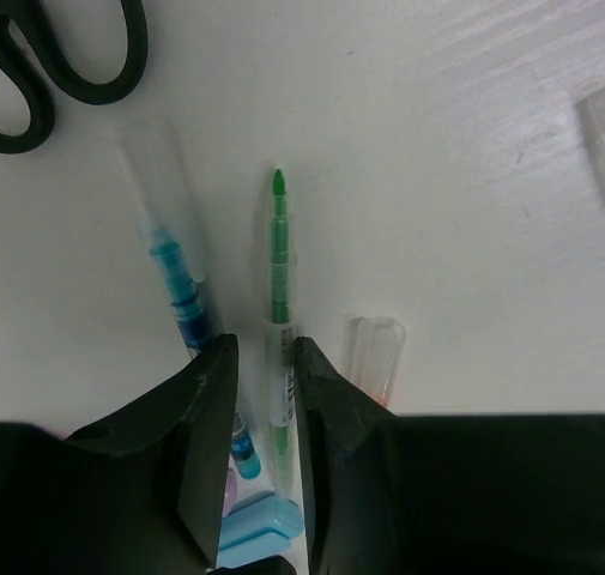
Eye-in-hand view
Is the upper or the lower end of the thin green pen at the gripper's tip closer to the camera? The upper end
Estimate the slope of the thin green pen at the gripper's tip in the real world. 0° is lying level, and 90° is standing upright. 0 degrees
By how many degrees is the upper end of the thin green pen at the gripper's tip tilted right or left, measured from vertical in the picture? 1 degree left
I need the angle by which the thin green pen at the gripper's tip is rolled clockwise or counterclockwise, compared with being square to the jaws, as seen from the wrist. 0 degrees
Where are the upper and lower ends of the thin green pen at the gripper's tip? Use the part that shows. (278,170) and (281,496)
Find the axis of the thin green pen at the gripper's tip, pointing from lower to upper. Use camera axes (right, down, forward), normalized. x=0.02, y=-0.81, z=-0.59
